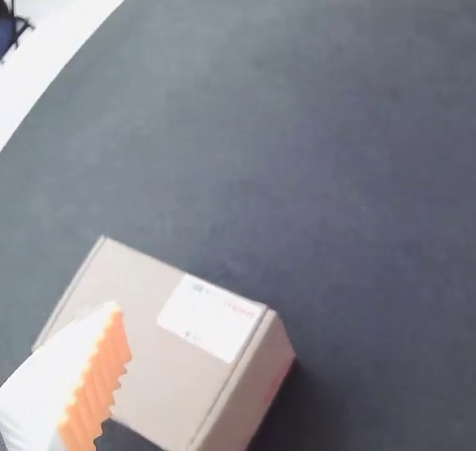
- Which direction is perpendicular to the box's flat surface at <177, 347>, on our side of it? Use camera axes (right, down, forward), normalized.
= x=-0.25, y=-0.57, z=-0.78
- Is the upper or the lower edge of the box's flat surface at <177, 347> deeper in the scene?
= upper
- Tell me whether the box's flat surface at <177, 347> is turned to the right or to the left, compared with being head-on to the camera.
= left
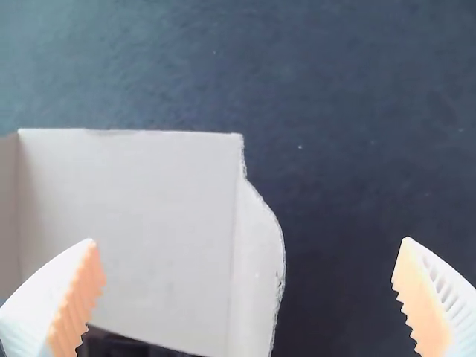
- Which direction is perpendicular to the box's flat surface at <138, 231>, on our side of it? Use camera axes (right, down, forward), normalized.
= x=-0.27, y=0.06, z=-0.96
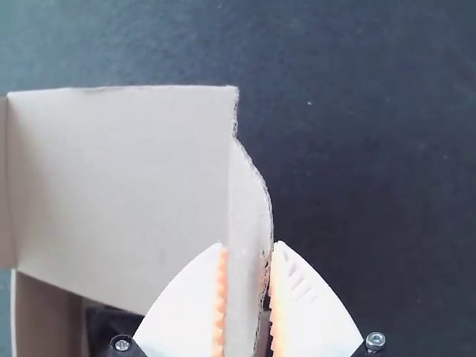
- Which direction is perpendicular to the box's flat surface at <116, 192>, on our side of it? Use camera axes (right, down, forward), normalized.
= x=-0.31, y=0.16, z=-0.94
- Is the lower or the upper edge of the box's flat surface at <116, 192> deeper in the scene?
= lower
